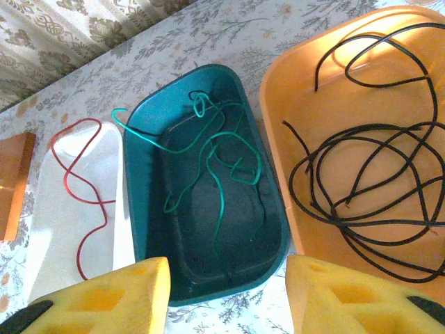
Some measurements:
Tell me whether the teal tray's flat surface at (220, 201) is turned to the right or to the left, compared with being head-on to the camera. Left.
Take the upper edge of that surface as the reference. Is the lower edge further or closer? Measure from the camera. Closer.
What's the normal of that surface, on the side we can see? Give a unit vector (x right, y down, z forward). (-0.43, -0.25, -0.87)
